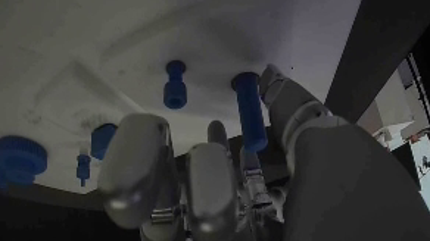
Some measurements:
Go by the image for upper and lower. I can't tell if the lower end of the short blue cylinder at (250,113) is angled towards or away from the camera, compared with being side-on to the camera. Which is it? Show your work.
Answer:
Ends: lower (256,151); upper (243,73)
Axis, upper to lower (right, down, forward): x=0.12, y=0.86, z=-0.49
Result: Towards.
